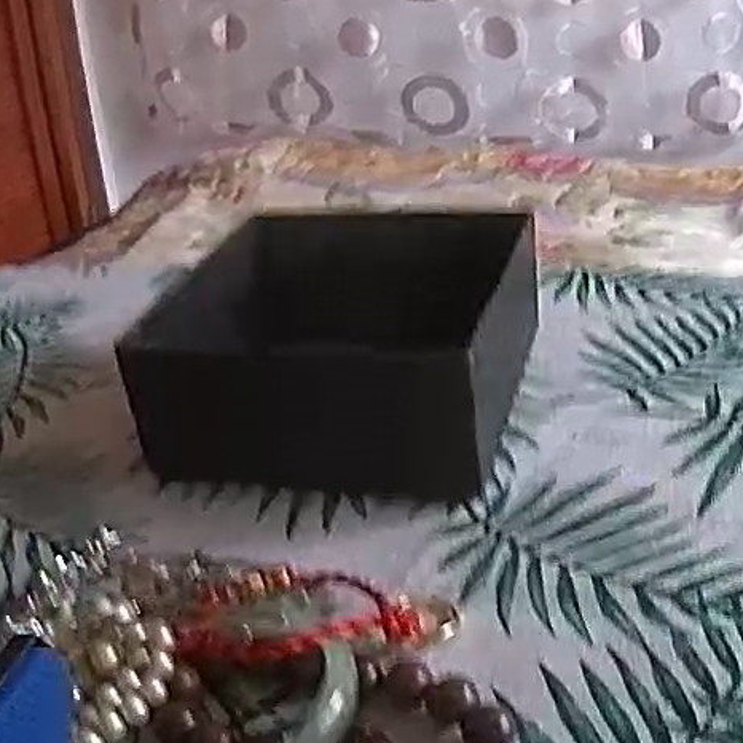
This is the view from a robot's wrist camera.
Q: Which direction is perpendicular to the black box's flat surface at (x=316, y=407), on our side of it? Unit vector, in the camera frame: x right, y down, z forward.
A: [-0.29, 0.50, -0.82]
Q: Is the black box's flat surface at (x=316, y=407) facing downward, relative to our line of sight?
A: yep
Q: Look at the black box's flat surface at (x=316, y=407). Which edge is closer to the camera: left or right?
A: right
